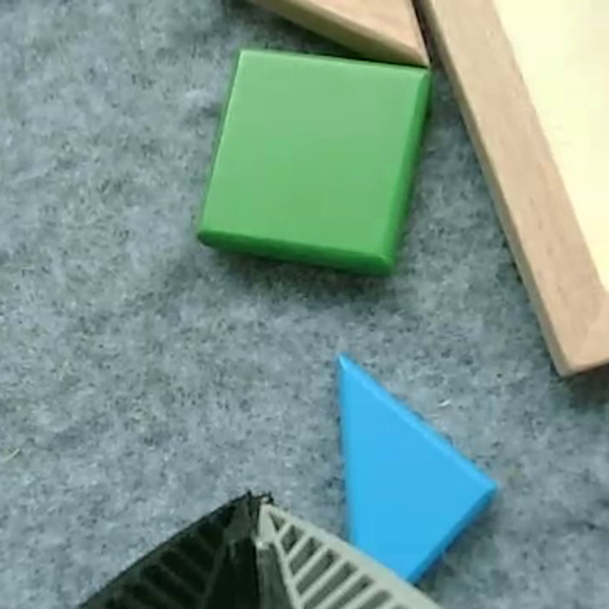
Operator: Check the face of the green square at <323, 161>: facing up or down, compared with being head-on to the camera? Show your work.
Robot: Normal (right, down, forward): (-0.15, -0.21, -0.97)
Result: Up.
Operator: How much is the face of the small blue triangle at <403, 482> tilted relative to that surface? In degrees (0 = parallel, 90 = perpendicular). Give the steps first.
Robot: Normal (right, down, forward): (-0.16, -0.23, -0.96)
Other normal: (-0.15, -0.21, -0.97)
Result: 1 degree.
